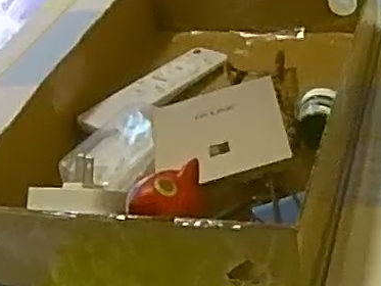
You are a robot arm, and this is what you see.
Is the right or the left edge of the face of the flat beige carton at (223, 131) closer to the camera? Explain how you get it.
Normal (right, down, forward): x=-0.29, y=-0.73, z=-0.62
Result: right
